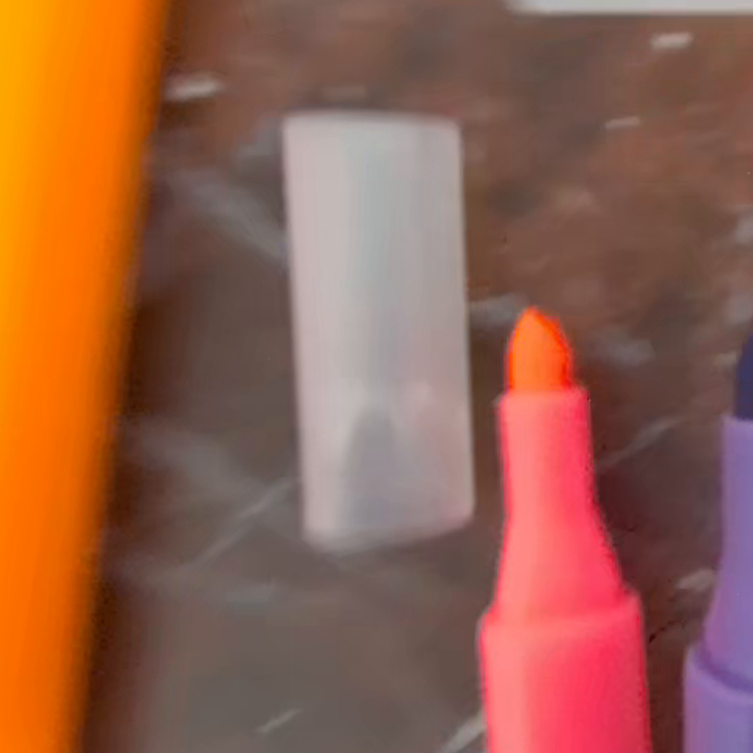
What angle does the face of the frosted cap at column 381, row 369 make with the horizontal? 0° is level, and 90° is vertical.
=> 3°
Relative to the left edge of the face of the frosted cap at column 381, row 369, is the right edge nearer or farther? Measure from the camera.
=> Nearer
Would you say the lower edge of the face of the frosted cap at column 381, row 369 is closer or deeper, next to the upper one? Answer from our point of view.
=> Deeper
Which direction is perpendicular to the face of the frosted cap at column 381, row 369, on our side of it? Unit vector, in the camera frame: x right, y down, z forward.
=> x=-0.38, y=0.16, z=-0.91
